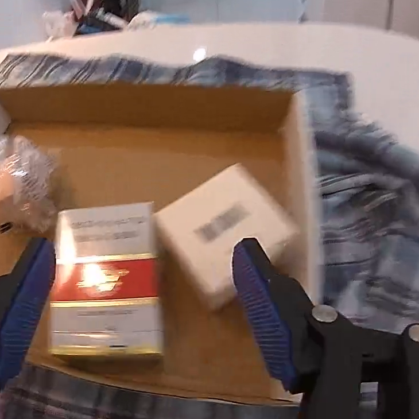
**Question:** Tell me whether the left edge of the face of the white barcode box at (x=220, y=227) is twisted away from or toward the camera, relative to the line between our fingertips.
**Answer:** away

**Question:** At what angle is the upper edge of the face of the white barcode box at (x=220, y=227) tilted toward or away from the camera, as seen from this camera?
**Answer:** 24 degrees away

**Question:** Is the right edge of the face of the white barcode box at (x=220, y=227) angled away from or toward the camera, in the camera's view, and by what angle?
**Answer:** 1 degree toward

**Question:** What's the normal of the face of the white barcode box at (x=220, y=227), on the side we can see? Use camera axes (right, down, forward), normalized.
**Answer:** x=-0.04, y=-0.45, z=-0.89

